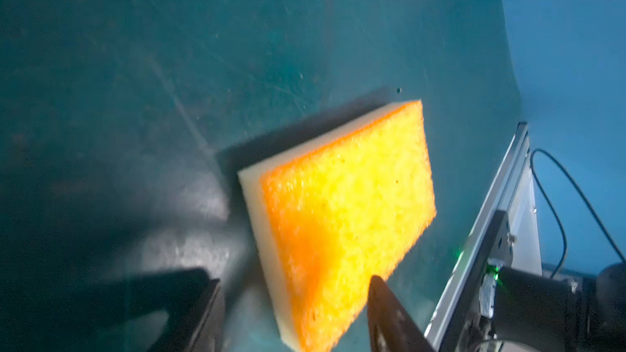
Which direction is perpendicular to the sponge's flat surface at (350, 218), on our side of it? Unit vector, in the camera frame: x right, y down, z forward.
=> x=0.68, y=0.09, z=-0.72
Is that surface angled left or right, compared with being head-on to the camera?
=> right
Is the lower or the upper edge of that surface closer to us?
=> upper
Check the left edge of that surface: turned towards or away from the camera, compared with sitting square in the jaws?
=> towards
